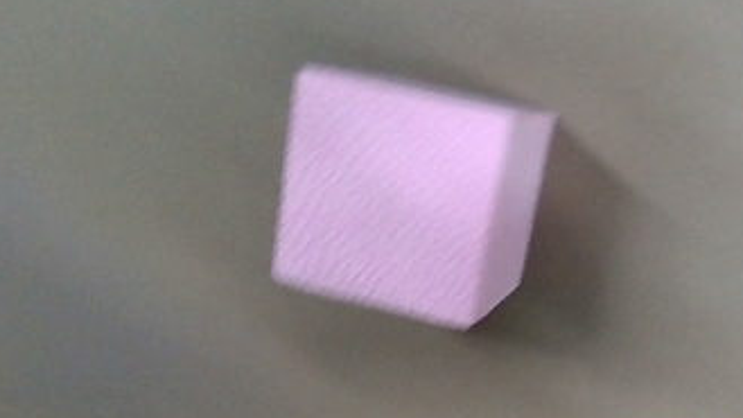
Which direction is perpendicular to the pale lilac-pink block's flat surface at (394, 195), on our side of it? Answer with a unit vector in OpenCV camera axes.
x=-0.39, y=0.11, z=-0.91
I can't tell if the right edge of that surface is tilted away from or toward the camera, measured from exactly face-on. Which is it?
Toward
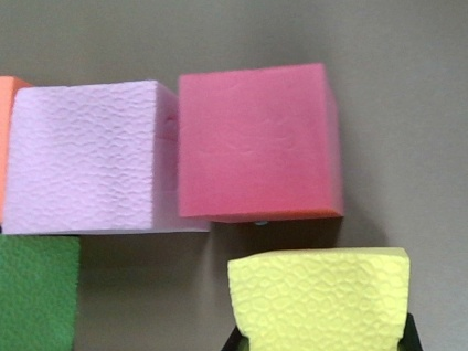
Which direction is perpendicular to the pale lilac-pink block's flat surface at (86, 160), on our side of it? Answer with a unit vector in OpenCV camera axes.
x=-0.31, y=-0.15, z=-0.94
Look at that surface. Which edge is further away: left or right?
Left
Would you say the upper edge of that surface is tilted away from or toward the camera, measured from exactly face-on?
Away
